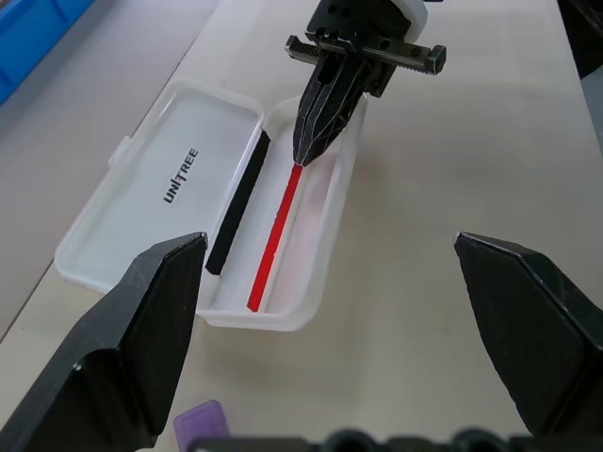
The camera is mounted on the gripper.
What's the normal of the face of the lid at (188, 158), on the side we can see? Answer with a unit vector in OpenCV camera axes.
x=0.32, y=-0.43, z=-0.84
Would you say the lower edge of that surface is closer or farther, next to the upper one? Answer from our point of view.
closer
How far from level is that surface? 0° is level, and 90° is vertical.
26 degrees
